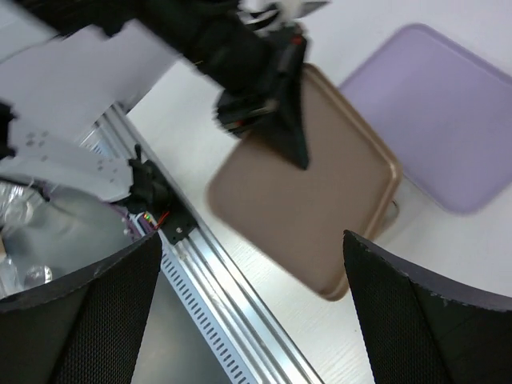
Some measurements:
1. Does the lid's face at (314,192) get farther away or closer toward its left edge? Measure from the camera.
closer
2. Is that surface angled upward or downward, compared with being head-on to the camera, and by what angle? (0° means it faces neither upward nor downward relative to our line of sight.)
down by 1 deg
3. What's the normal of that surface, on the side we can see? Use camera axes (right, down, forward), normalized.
x=0.45, y=0.01, z=-0.89
